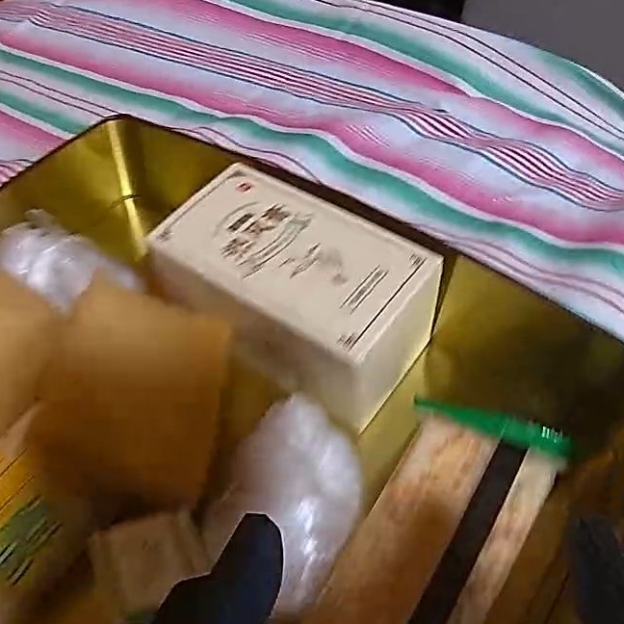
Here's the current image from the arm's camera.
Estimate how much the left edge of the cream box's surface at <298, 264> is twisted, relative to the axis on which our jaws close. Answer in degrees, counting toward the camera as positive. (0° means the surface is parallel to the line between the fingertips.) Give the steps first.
Normal (right, down, forward): [-0.06, -0.60, -0.80]
Line between the fingertips: [0.98, -0.01, -0.18]
Result: 5
